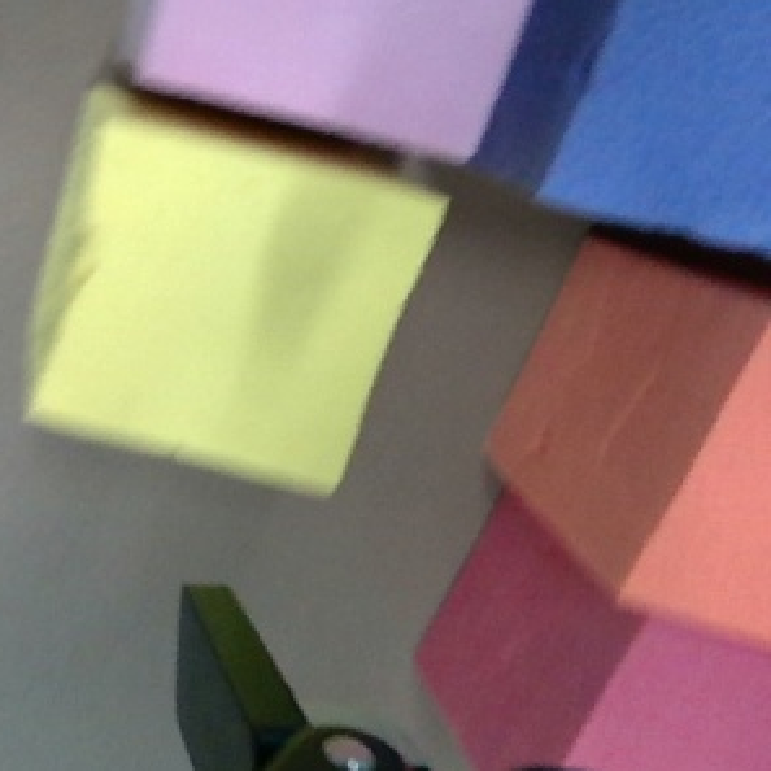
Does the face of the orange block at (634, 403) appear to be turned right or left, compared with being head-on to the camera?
Left.
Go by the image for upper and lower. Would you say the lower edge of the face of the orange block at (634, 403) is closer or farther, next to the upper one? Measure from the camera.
Closer.
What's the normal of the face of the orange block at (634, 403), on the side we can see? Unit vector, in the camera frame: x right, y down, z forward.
(-0.87, -0.26, -0.41)
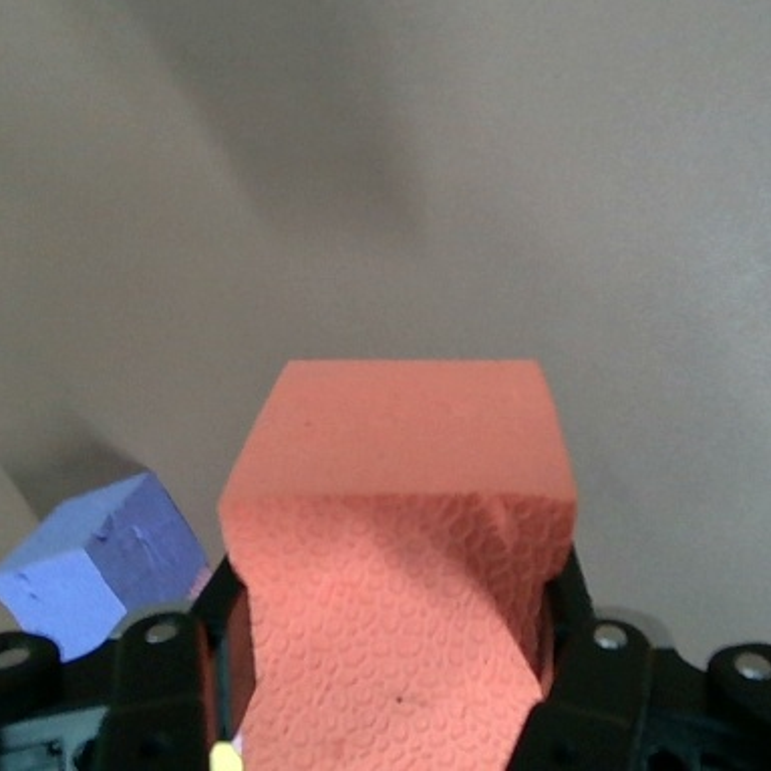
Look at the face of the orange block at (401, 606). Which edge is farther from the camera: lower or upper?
Lower.
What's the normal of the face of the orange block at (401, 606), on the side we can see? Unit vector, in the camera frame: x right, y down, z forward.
(-0.07, 0.35, -0.93)
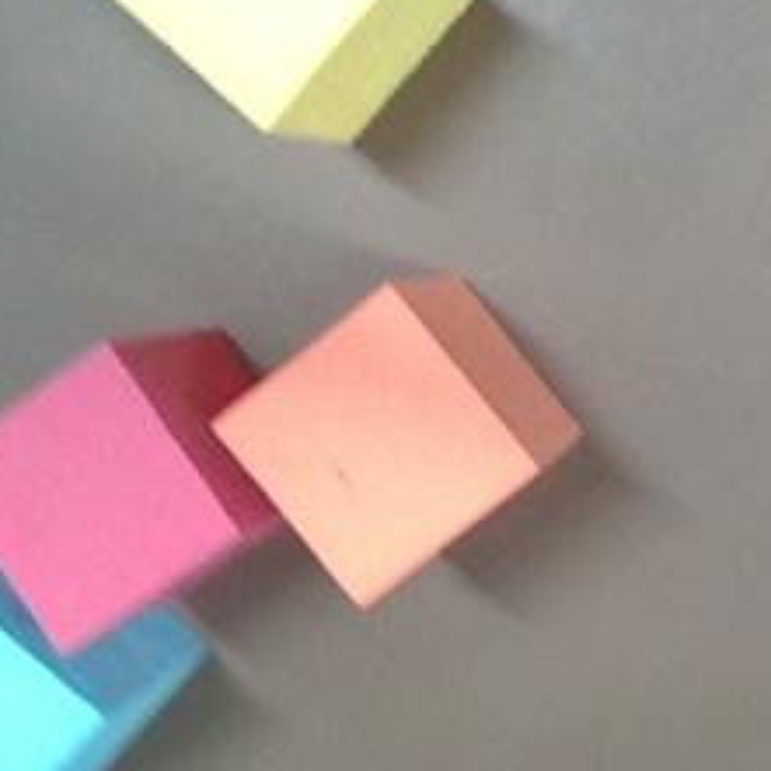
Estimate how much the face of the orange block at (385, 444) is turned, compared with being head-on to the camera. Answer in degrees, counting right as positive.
-18
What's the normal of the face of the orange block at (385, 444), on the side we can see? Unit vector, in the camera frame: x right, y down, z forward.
(-0.30, 0.12, -0.95)
